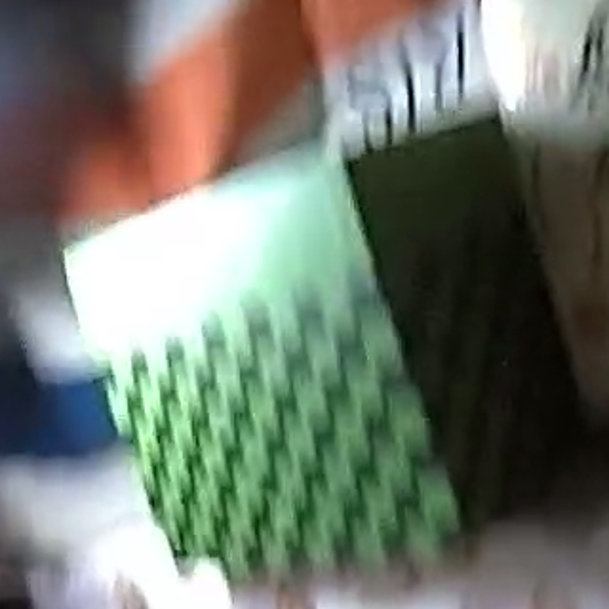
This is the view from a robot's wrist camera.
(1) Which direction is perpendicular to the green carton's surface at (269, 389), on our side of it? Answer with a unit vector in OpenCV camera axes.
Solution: [-0.68, 0.31, -0.67]
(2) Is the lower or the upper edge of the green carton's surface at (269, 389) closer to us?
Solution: Upper
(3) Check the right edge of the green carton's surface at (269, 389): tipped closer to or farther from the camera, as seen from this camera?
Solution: Closer
